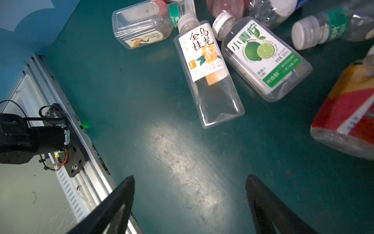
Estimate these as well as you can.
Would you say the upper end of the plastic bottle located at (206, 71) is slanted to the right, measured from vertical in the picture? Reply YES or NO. NO
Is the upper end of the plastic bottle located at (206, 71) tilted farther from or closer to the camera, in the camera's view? Farther from the camera
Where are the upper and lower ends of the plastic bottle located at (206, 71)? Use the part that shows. (184, 15) and (225, 121)
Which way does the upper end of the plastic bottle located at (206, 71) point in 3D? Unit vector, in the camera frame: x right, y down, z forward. x=-0.33, y=-0.93, z=0.14
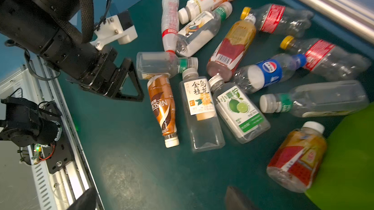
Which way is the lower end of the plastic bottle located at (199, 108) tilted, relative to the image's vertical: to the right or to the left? To the right
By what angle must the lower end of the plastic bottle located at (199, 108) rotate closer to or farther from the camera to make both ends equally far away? Turn it farther from the camera by 23 degrees
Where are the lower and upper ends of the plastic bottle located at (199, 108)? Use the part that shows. (209, 150) and (189, 68)
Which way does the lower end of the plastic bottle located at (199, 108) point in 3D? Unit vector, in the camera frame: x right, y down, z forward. x=0.20, y=0.89, z=-0.40
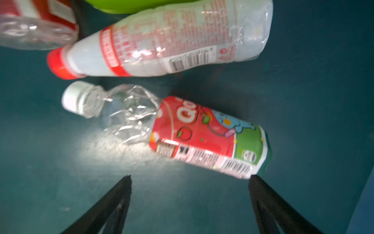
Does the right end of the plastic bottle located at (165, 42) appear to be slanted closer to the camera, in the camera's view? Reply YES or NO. YES
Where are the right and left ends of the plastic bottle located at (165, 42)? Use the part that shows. (271, 22) and (48, 64)
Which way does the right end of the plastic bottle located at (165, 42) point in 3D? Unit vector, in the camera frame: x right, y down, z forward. x=0.98, y=-0.10, z=-0.14
